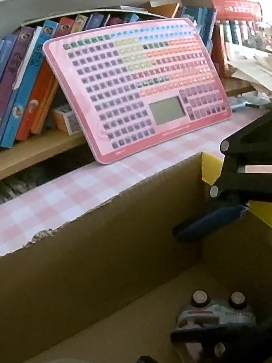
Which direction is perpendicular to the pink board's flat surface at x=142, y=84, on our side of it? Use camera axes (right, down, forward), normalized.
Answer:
x=0.48, y=0.00, z=-0.87
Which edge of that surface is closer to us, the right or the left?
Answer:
The left edge.
